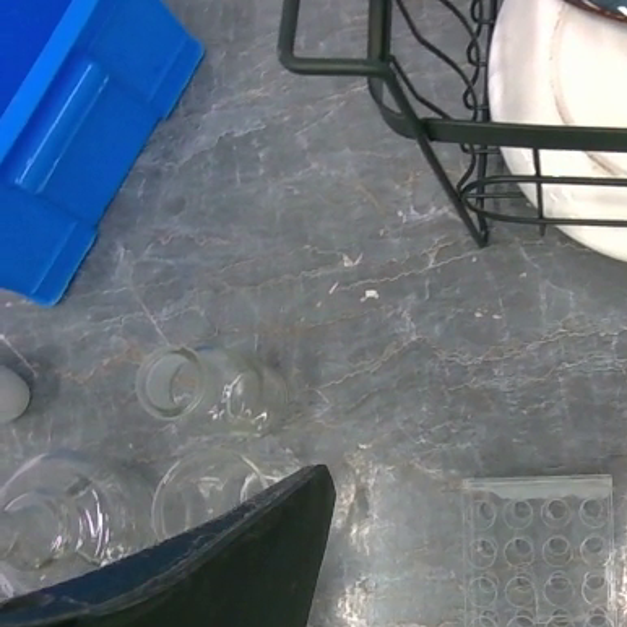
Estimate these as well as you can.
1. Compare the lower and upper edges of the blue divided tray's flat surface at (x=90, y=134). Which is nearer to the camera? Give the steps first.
Normal (right, down, forward): [0.82, 0.45, -0.35]
Result: the upper edge
